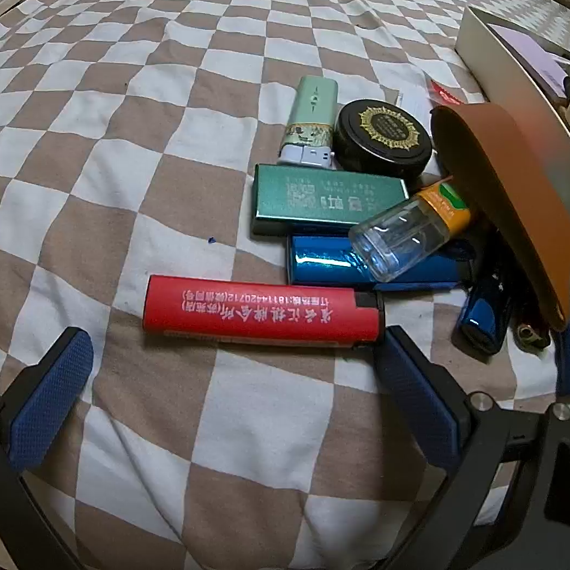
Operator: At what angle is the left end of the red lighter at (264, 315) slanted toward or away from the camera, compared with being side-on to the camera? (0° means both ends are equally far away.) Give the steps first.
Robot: Ends: left (144, 301); right (384, 321)
Axis, right to left (right, down, forward): x=-0.99, y=-0.09, z=-0.14
Result: toward the camera by 5°
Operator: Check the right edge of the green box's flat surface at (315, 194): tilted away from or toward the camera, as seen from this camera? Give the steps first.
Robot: Normal (right, down, forward): x=0.10, y=-0.38, z=-0.92
Result: away from the camera
